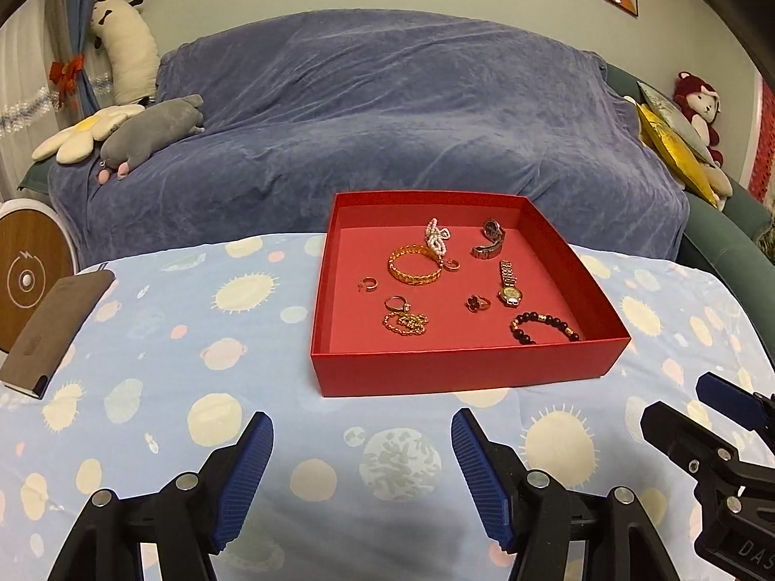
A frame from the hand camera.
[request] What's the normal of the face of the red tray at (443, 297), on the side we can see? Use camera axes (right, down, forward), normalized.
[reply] (0.00, -0.75, -0.66)
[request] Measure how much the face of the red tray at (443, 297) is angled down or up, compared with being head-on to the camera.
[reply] 48 deg up.
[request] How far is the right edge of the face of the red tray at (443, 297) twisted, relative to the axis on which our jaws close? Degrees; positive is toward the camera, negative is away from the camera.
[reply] 4
